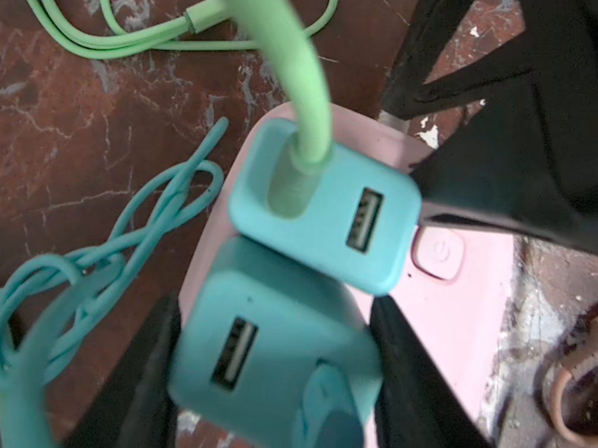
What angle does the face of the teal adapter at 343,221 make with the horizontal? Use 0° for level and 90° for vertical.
4°.

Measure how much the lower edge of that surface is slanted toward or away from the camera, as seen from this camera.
1° away.

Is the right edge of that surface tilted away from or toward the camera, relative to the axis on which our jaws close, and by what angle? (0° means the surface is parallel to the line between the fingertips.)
0°.

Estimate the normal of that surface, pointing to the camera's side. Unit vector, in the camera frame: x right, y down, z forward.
(0.05, 0.02, -1.00)

